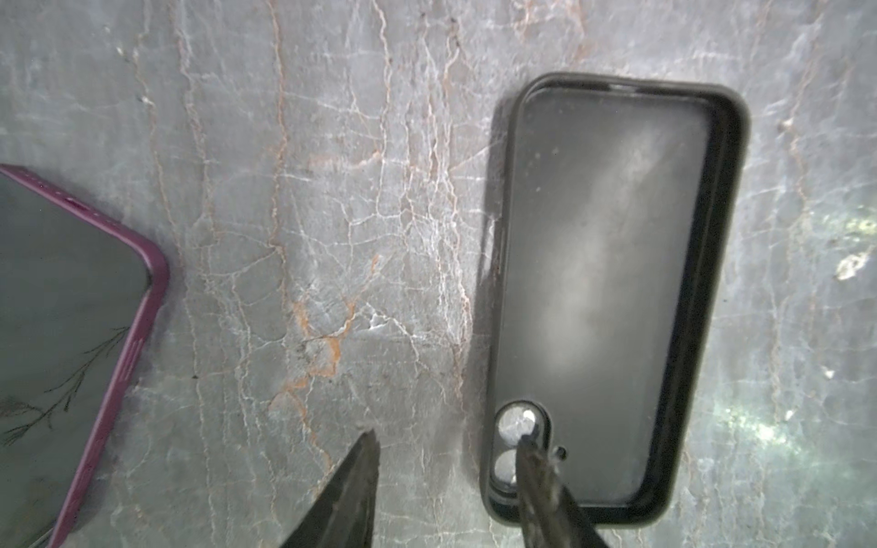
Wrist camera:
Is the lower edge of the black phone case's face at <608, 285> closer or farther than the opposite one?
farther
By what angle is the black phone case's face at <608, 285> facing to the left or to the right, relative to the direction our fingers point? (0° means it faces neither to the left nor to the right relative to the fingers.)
2° left
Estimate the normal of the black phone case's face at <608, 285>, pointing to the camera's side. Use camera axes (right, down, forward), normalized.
(-0.06, 0.19, -0.98)
